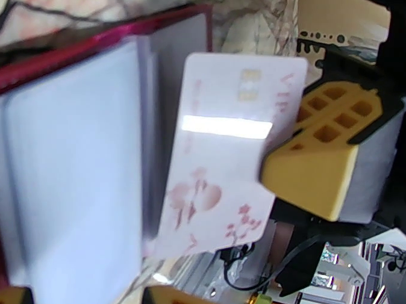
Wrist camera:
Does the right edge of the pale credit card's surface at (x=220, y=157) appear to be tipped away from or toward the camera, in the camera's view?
away
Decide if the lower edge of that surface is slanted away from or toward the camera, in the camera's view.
away
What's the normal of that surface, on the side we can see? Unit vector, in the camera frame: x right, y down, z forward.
x=0.40, y=0.45, z=-0.80
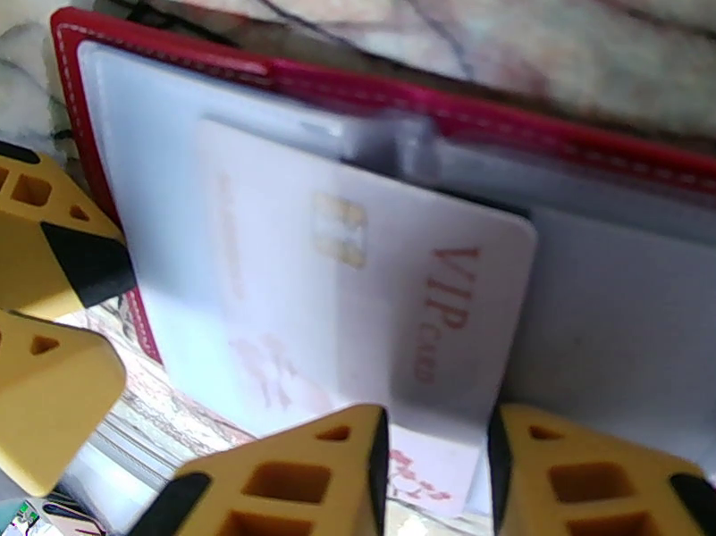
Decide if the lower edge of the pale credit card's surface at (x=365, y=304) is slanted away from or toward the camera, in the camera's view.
away
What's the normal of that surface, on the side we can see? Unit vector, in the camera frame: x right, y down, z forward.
x=-0.48, y=0.57, z=-0.67
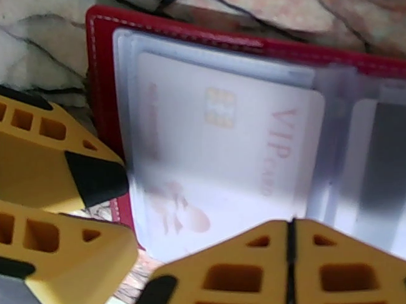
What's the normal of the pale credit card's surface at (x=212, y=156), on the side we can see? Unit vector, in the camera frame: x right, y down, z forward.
x=-0.43, y=0.50, z=-0.75
